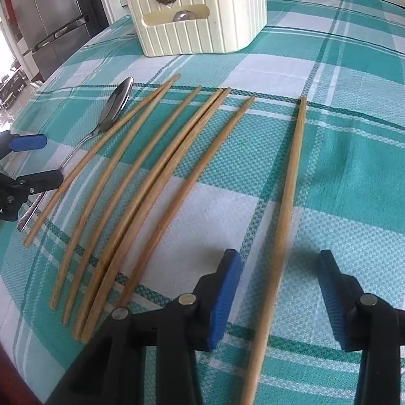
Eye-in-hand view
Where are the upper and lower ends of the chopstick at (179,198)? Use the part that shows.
(253,96) and (120,307)

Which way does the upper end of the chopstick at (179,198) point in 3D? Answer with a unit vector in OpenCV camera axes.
x=0.51, y=-0.82, z=0.26

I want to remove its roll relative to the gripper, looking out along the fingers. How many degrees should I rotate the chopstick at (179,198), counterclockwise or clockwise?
turn it 30° counterclockwise

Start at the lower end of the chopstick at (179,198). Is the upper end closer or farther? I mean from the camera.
farther

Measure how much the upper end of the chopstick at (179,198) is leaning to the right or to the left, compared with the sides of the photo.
32° to the right

